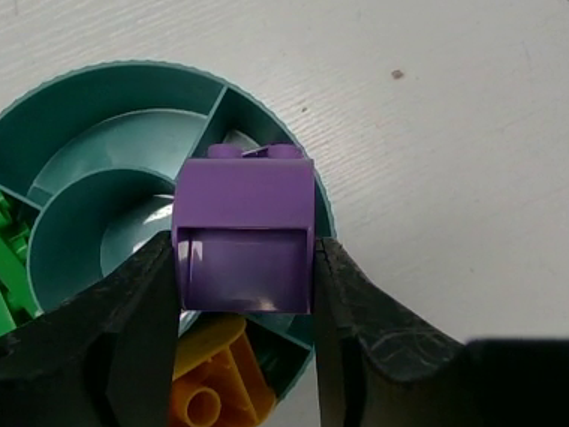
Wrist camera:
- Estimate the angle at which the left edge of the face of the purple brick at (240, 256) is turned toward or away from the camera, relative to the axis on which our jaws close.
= Away by 2°.
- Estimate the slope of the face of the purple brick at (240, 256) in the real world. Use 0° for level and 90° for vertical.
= 8°.
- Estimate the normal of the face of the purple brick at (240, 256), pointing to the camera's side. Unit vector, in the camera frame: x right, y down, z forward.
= (-0.01, 0.07, -1.00)
